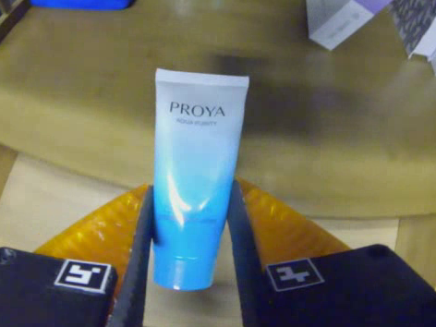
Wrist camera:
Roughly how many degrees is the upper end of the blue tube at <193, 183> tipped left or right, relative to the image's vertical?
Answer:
Right by 6°.
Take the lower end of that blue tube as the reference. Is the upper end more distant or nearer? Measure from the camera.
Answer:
Nearer.
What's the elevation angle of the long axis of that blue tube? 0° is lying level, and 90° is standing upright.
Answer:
32°.
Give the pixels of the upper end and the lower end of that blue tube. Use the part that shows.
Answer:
<203, 72> and <182, 290>
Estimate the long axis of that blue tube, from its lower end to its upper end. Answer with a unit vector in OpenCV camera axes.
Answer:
(0.09, -0.96, -0.28)
